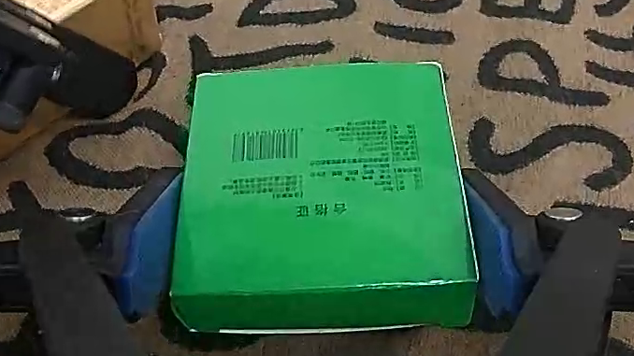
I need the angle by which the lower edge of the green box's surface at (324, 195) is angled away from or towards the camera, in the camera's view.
33° towards the camera

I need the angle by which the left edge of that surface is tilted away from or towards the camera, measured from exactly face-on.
4° away from the camera

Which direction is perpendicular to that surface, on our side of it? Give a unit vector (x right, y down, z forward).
[-0.06, -0.56, -0.83]

